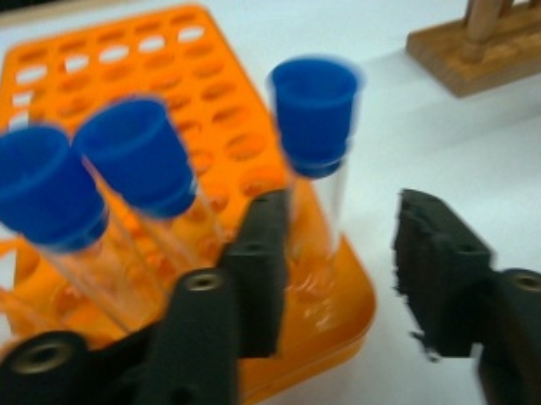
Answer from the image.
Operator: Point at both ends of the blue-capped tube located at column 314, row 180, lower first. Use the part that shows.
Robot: column 315, row 298 and column 313, row 58
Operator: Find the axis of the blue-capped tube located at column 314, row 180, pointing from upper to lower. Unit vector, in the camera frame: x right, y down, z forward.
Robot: x=0.10, y=0.60, z=0.80
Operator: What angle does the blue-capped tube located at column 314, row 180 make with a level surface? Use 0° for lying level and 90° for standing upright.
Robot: 86°
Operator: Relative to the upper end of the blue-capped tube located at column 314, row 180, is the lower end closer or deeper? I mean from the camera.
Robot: deeper
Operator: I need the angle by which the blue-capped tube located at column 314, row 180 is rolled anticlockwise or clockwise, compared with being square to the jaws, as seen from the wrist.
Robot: anticlockwise by 1°
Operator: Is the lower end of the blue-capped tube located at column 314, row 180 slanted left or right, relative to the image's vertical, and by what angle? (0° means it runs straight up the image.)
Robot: right by 1°
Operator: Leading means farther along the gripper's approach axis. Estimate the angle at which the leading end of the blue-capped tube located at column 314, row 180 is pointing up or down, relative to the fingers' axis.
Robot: down by 53°
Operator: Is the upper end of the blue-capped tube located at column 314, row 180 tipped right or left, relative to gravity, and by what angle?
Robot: right by 2°
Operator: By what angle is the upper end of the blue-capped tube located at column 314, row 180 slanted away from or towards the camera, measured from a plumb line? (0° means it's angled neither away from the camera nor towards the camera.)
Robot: towards by 3°
